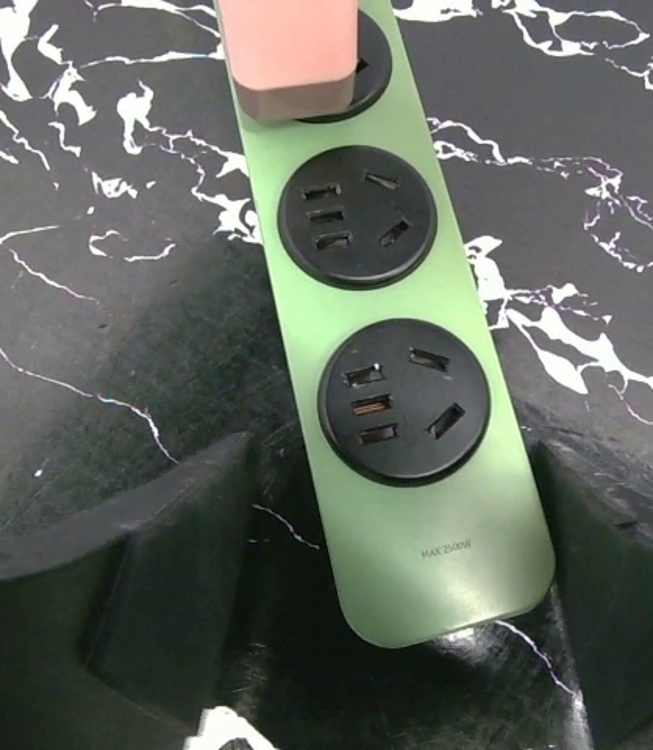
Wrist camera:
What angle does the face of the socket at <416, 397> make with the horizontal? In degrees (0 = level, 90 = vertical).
1°
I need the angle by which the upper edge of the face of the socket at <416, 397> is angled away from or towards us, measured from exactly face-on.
away from us by 13°
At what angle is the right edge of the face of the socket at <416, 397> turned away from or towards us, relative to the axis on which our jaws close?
away from us by 3°
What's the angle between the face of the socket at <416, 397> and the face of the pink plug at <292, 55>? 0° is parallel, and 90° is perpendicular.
84°
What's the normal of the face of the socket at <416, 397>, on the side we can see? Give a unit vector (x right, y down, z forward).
(-0.06, -0.27, -0.96)
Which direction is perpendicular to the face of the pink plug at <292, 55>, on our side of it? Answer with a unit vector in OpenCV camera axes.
(0.14, 0.91, -0.38)
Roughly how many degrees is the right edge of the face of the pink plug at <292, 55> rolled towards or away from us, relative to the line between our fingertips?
away from us by 11°
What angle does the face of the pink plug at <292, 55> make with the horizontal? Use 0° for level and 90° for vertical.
83°
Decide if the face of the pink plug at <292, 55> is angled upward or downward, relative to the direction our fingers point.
downward
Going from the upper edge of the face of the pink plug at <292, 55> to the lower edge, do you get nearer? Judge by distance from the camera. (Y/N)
N
